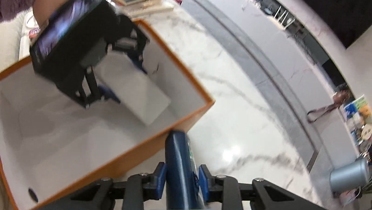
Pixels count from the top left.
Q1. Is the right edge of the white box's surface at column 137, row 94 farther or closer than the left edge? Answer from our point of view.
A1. Farther.

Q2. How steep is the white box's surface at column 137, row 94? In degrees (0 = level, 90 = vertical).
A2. 36°.

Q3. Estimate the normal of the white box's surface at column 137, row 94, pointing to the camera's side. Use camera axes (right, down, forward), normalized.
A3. x=0.64, y=0.04, z=-0.77

